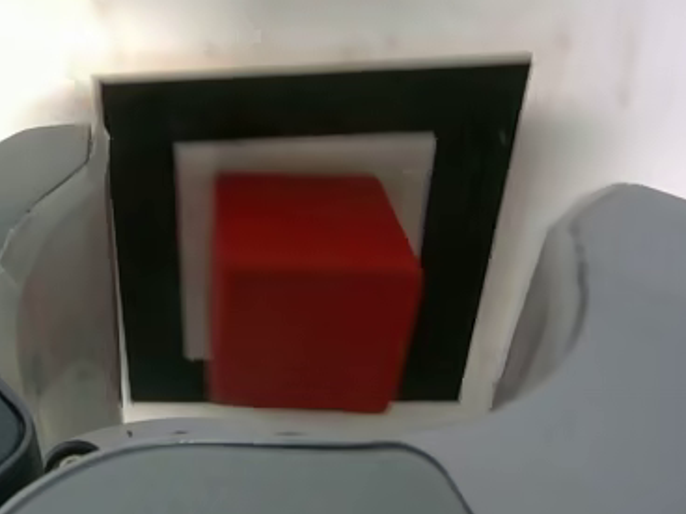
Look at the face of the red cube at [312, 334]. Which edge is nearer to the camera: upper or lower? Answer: The upper edge
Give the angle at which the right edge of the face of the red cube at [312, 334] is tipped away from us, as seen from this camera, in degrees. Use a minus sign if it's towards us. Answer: 9
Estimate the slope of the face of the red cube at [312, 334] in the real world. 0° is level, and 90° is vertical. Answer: 1 degree
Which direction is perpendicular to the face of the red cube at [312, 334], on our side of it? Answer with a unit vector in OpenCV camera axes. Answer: x=0.16, y=0.59, z=-0.79
